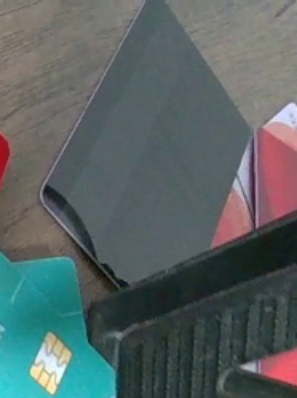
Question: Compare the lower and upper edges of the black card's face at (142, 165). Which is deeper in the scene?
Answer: Upper.

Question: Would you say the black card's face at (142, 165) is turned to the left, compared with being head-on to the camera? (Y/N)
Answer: N

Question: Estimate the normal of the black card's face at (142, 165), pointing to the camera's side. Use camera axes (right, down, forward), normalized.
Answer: (0.79, -0.29, -0.54)

